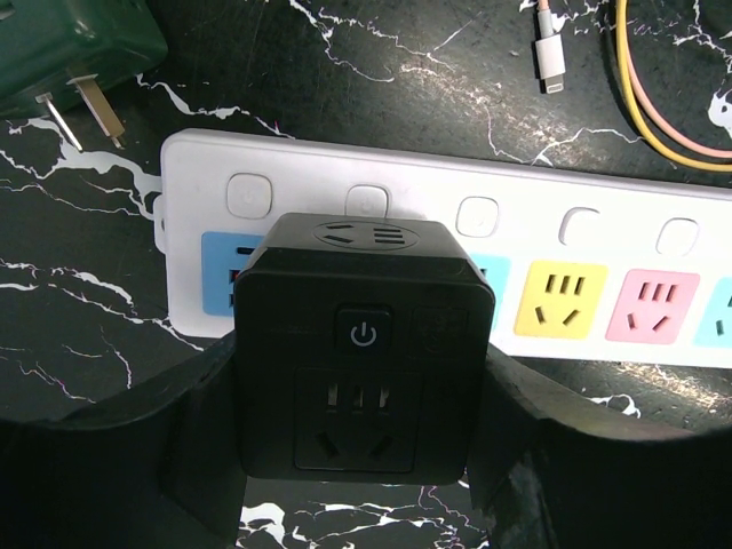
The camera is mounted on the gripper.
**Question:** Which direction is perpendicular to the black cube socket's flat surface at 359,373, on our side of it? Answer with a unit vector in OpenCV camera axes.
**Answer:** (0.03, 0.34, -0.94)

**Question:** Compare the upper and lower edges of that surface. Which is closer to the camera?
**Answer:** The upper edge

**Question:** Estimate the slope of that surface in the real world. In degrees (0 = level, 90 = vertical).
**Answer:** 3°

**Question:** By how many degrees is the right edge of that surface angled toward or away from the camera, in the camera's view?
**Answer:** 1° away from the camera

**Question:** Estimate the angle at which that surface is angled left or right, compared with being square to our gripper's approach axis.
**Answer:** 2° right

